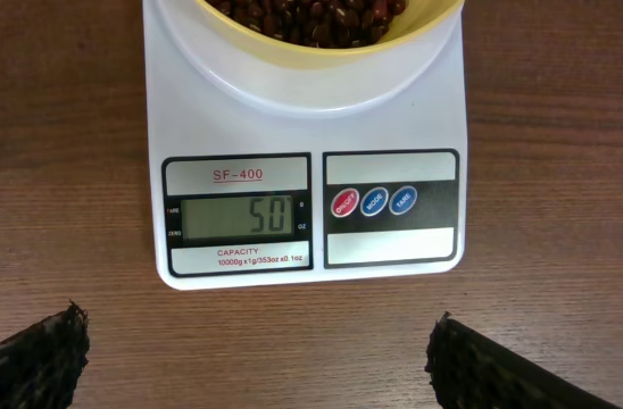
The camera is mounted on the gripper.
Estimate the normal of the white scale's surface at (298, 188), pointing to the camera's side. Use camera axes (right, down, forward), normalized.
x=0.22, y=0.09, z=-0.97
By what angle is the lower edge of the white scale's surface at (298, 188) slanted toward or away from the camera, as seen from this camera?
3 deg away
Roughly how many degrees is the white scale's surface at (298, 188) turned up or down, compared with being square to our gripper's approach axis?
21 deg up
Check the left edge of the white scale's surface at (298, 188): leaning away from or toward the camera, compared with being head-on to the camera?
toward
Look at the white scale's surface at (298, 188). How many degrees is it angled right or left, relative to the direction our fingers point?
6 deg right
